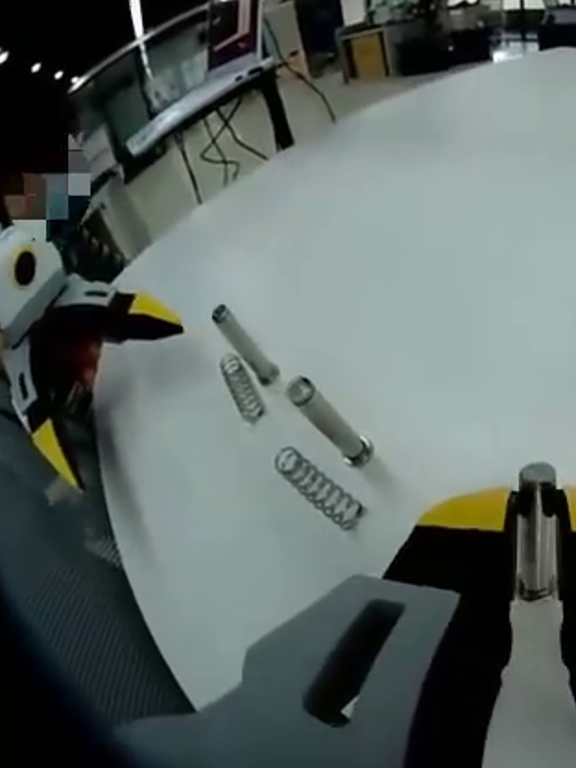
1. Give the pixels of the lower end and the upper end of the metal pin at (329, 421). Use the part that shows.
(368, 460) and (292, 381)
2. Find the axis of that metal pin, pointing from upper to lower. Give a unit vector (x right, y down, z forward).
x=0.51, y=0.54, z=0.67
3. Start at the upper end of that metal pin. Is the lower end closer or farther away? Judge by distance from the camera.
Farther away.
